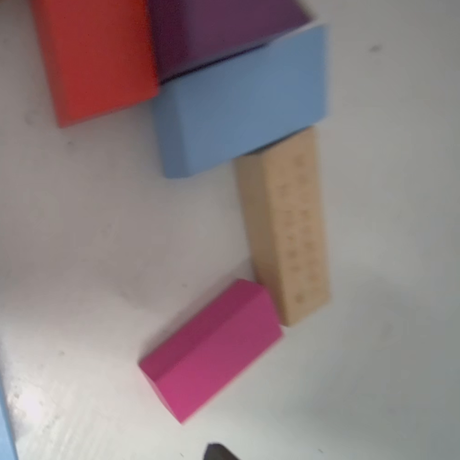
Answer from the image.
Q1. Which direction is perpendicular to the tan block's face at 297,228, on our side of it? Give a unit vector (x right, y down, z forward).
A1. x=0.71, y=0.16, z=-0.68

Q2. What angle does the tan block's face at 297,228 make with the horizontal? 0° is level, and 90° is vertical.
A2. 1°

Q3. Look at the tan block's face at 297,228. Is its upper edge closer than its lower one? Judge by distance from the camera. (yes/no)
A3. Yes

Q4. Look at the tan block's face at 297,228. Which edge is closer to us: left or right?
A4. Left

